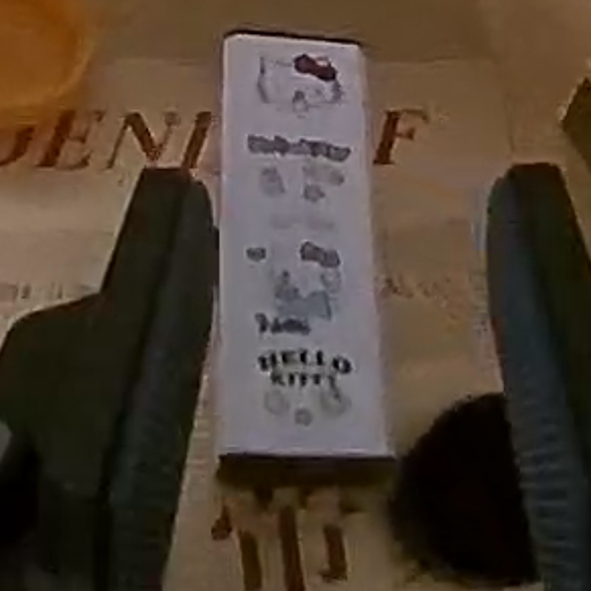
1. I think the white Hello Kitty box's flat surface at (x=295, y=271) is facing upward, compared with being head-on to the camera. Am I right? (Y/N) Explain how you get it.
Normal (right, down, forward): (0.18, -0.44, -0.88)
Result: Y
